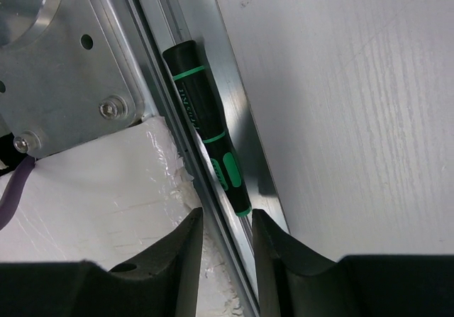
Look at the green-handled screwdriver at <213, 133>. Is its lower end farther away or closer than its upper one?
Farther away

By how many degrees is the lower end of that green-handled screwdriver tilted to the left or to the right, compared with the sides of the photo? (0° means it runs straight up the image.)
To the right by 22°

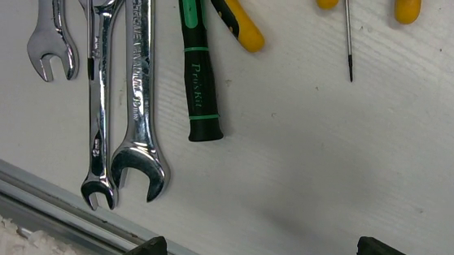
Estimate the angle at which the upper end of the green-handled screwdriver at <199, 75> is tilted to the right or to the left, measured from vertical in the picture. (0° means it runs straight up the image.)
To the left by 5°

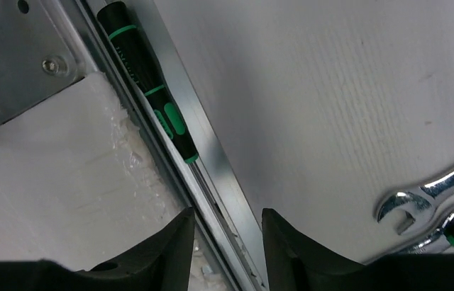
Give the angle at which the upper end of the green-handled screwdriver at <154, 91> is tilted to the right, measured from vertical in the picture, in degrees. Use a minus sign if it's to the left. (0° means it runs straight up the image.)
-30

